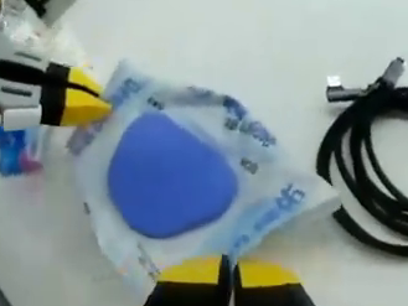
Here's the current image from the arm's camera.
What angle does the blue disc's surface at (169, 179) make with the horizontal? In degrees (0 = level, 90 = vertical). 2 degrees
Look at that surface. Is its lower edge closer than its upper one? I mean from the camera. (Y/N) Y
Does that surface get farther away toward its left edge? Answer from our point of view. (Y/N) Y
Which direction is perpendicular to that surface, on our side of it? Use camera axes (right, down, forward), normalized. [-0.41, -0.46, -0.78]
